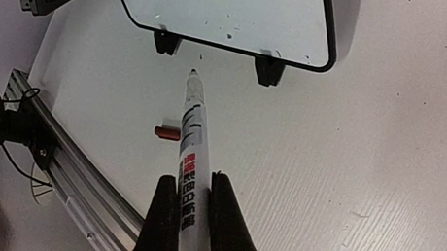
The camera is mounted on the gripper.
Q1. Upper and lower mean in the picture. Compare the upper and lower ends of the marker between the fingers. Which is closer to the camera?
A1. Lower

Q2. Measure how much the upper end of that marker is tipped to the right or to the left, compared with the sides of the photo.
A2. 0°

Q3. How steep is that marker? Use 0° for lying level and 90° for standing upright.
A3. 34°

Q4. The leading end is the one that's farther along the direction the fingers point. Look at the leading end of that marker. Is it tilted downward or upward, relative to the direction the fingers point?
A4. Down

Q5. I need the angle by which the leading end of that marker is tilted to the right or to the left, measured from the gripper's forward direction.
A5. 0°

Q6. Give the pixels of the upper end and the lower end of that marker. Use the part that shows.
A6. (195,69) and (194,250)

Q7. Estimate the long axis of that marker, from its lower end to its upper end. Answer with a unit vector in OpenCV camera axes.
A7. x=-0.07, y=-0.59, z=0.80

